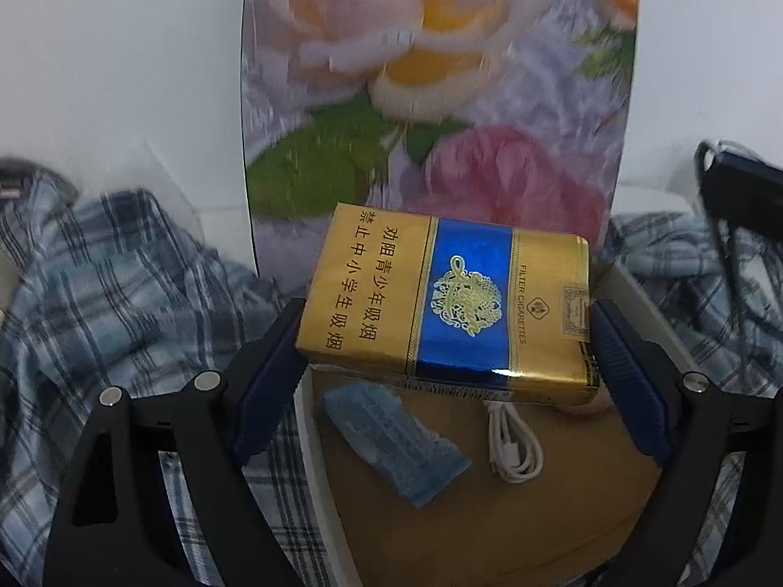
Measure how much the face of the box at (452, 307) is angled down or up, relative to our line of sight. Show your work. Normal (right, down, forward): [-0.04, -0.42, -0.91]
Result: Up by 23°
